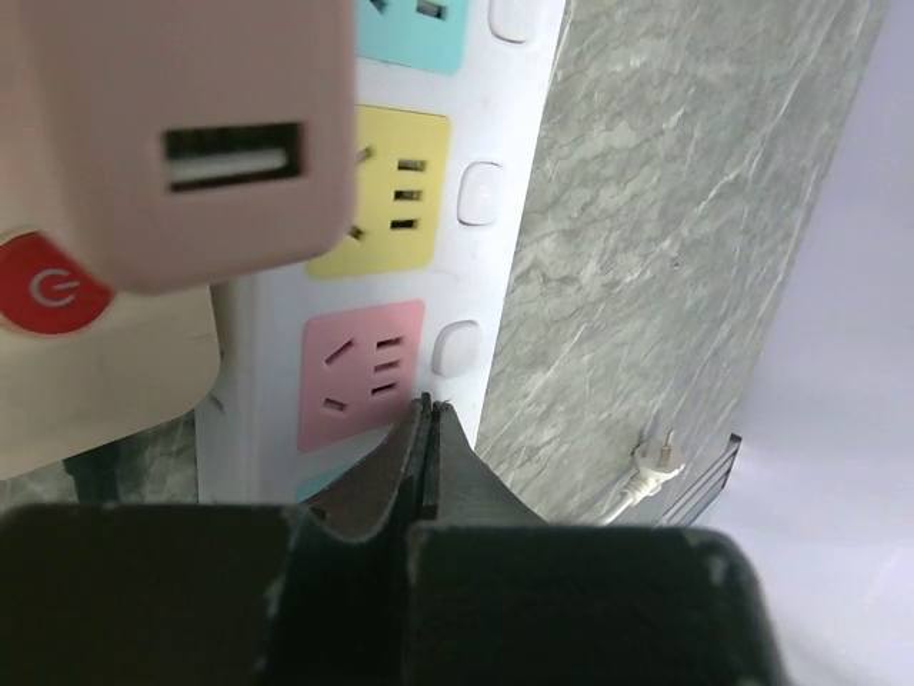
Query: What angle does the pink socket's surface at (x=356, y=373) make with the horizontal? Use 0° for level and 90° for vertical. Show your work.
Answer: Normal (right, down, forward): (0.68, 0.39, -0.62)
Up: (0.69, 0.38, -0.61)
Result: 1 degree
